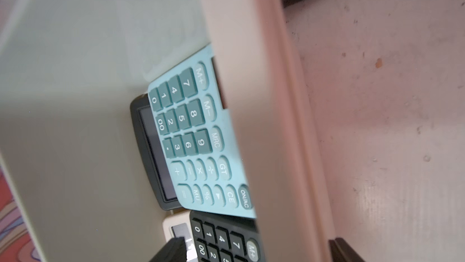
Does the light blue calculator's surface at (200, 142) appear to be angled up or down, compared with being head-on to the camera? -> down
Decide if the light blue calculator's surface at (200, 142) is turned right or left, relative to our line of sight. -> left
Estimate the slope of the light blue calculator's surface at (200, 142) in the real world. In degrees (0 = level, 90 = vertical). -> 3°
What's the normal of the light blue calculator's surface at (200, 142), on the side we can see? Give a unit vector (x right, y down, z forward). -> x=-0.60, y=0.19, z=-0.78
